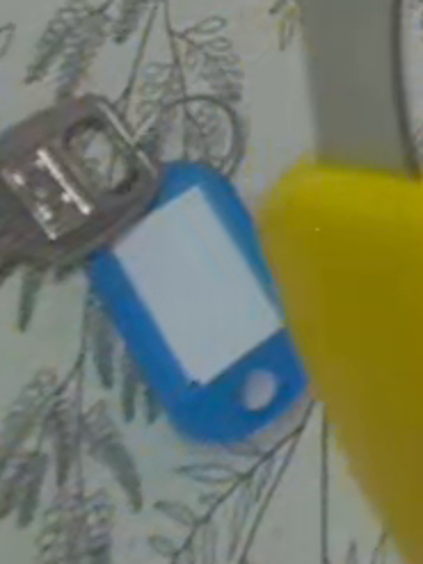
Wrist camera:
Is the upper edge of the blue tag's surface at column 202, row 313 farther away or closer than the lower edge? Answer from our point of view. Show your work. Normal (right, down, forward): [0.32, -0.31, -0.90]
Result: farther away
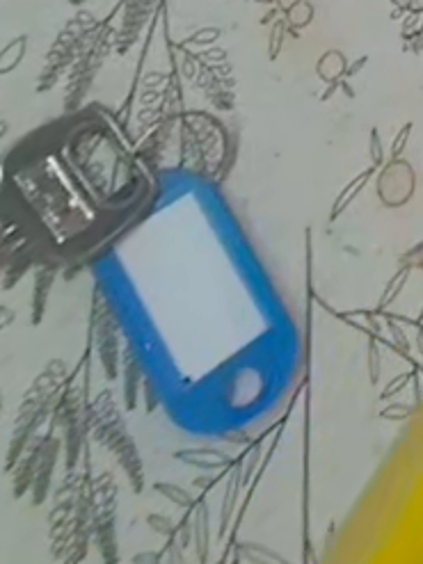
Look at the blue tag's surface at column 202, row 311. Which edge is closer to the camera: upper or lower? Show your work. Normal (right, down, forward): [0.28, -0.21, -0.94]
Result: the lower edge
